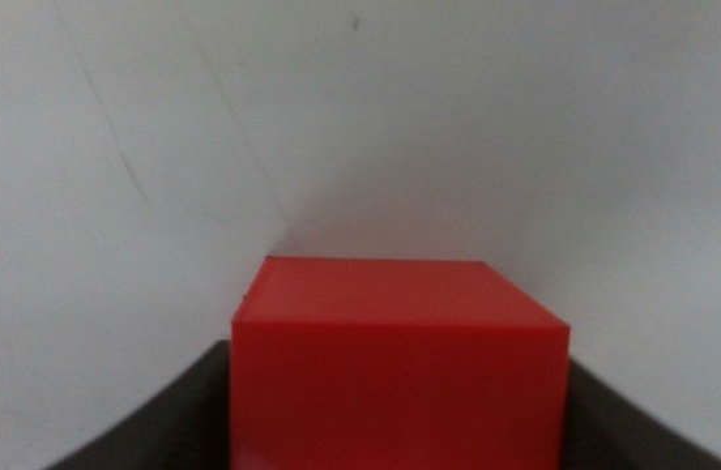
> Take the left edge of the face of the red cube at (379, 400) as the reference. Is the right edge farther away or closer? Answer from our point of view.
farther away
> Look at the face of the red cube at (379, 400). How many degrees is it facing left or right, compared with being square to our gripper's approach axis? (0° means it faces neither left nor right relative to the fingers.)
5° right
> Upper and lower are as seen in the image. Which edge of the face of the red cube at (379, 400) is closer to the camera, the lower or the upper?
upper
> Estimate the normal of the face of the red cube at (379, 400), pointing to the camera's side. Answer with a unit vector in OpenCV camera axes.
[0.10, 0.15, -0.98]
